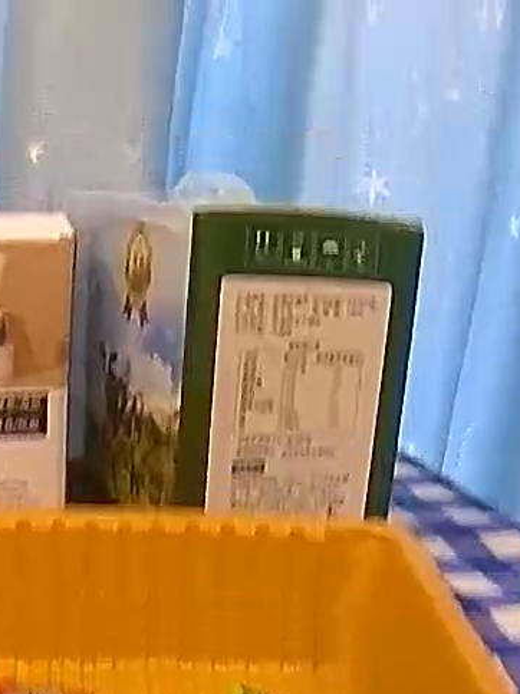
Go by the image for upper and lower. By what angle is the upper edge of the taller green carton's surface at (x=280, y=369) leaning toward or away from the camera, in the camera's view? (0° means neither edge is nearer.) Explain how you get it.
Normal (right, down, forward): [0.38, 0.19, -0.91]
Result: Toward the camera by 14°
